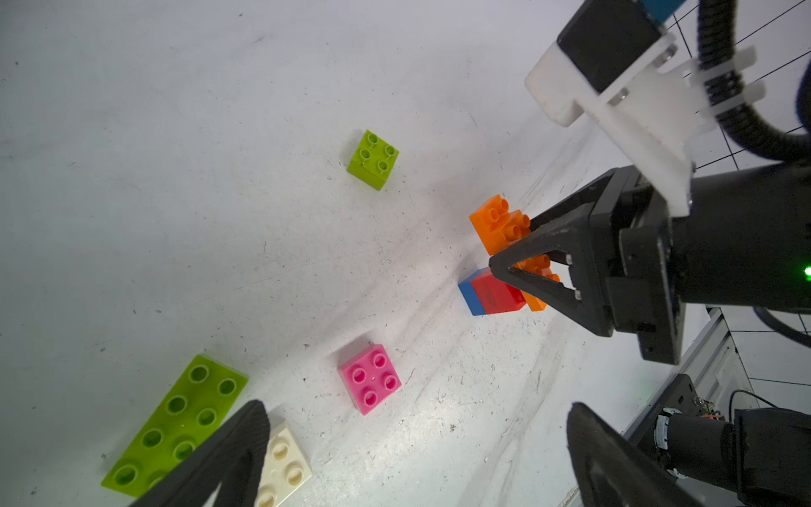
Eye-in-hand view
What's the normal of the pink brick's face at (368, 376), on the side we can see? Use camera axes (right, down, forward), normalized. [0.38, -0.20, -0.90]
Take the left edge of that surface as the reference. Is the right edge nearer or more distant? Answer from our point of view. more distant
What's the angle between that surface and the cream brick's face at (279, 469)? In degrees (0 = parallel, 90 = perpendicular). 5 degrees
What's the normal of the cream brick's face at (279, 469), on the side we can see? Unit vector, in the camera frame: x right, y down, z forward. [0.43, -0.24, -0.87]
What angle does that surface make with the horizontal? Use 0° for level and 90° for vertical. 2 degrees
